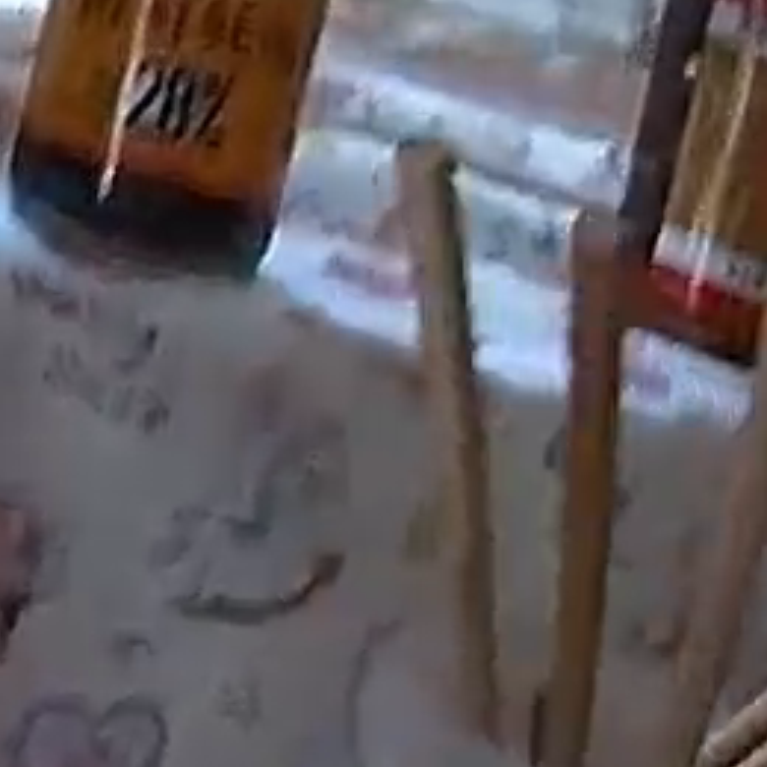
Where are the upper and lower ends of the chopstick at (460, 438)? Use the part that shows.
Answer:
(420, 139) and (481, 739)
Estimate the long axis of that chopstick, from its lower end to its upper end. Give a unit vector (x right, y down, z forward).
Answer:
(-0.11, -0.76, -0.64)
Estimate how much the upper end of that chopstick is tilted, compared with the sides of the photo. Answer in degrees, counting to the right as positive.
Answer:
-6
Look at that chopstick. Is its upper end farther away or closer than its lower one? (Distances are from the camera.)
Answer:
Closer.
